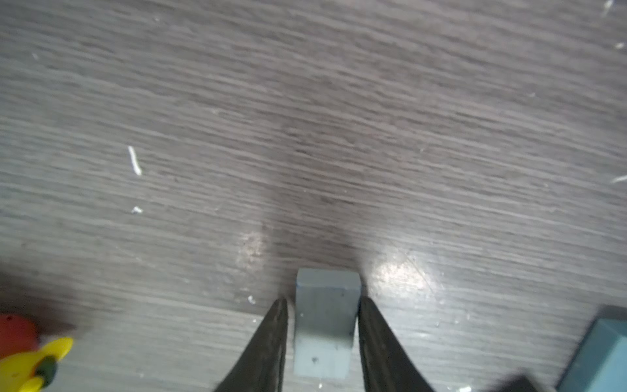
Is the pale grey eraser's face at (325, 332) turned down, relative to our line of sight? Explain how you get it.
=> Normal (right, down, forward): (-0.03, 0.30, -0.95)
Result: yes
